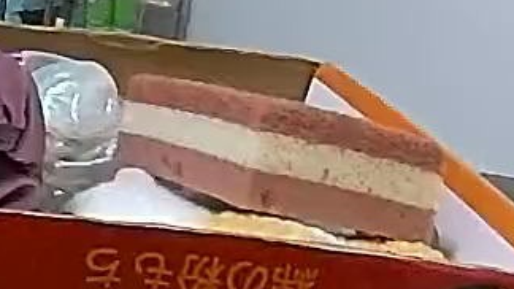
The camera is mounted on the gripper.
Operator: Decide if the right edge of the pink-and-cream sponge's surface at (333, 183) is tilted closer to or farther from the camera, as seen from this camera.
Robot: farther
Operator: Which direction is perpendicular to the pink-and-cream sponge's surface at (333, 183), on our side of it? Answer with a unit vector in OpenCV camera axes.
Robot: x=0.49, y=0.05, z=-0.87
